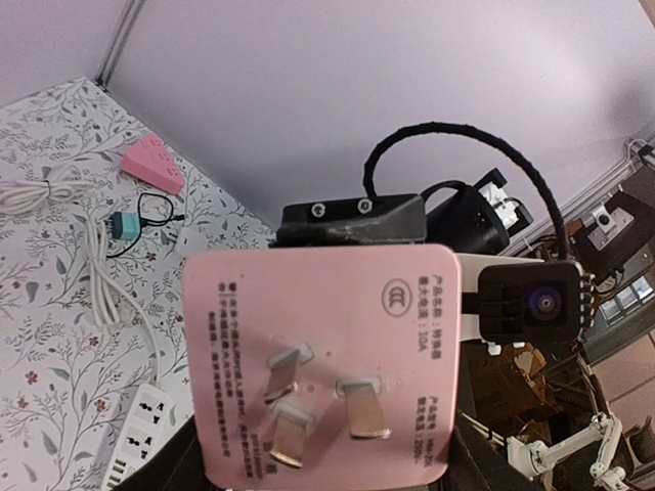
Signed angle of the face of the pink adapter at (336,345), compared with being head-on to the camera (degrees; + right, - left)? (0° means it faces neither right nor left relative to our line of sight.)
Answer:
3
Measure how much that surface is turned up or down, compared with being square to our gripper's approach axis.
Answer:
24 degrees up
